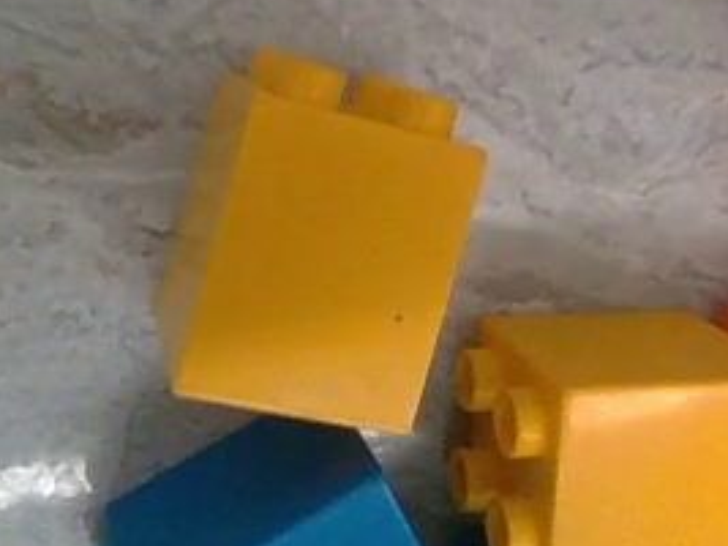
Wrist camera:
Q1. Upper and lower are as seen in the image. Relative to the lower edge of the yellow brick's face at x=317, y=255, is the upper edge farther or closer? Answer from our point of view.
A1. closer

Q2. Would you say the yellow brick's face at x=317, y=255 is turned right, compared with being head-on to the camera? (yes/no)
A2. yes

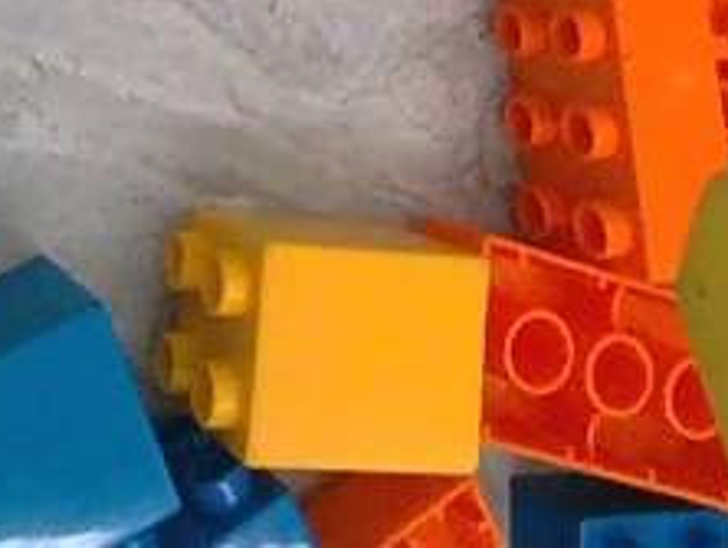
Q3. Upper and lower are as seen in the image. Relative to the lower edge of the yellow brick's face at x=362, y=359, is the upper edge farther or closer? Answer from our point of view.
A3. closer

